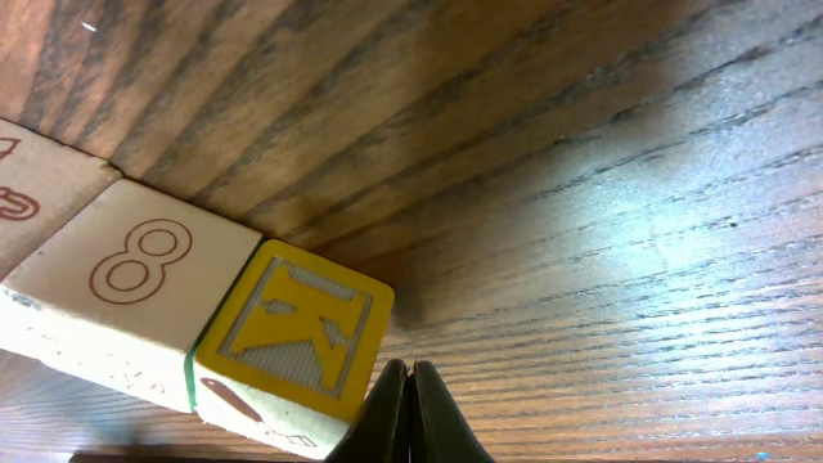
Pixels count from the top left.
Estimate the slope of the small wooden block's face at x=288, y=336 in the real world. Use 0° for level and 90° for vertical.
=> 85°
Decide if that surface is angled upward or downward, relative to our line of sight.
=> Up
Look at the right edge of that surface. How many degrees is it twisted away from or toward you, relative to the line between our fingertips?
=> Away by 18°
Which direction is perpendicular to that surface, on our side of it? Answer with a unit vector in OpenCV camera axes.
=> (0.32, -0.56, -0.77)
